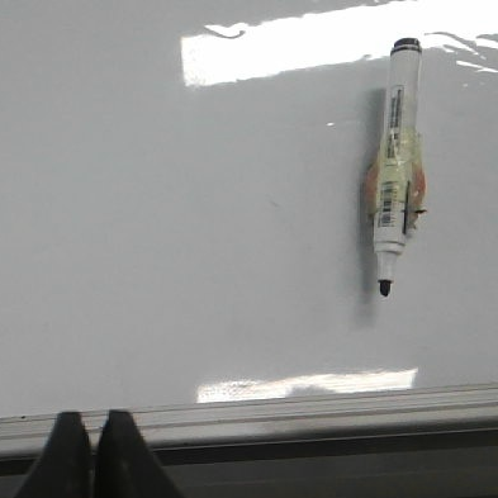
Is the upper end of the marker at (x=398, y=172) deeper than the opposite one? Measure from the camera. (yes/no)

Yes

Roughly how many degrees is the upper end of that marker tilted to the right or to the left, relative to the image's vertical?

To the right by 4°

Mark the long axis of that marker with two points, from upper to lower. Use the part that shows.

(x=408, y=39) and (x=388, y=296)

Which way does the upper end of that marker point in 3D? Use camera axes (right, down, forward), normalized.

[0.11, -0.95, 0.28]

